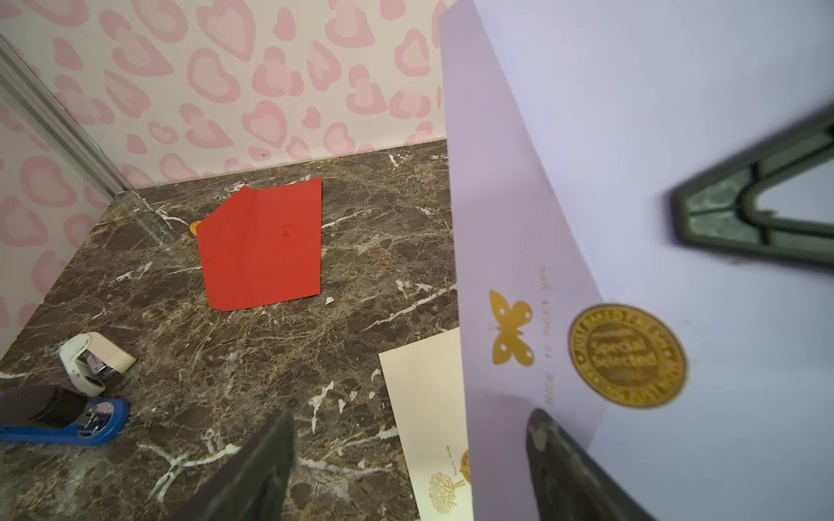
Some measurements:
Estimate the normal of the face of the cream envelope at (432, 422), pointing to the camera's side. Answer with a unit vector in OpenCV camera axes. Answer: [0.00, -0.63, -0.78]
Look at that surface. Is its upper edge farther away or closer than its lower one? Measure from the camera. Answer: Farther away.
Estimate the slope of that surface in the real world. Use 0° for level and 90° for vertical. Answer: 2 degrees.
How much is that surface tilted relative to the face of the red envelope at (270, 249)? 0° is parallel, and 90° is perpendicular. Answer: 1 degree.
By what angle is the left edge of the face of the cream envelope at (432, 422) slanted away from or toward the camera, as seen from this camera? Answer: Toward the camera by 3 degrees.
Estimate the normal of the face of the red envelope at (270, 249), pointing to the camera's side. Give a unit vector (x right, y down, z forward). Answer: [-0.01, -0.62, -0.78]
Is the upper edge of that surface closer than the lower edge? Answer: No.
